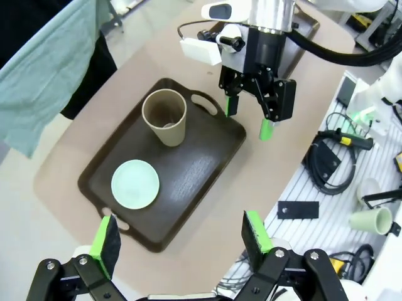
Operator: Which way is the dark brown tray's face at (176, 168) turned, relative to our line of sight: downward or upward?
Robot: Up
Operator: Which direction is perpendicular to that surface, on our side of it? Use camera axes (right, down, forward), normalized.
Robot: x=0.01, y=-0.25, z=-0.97
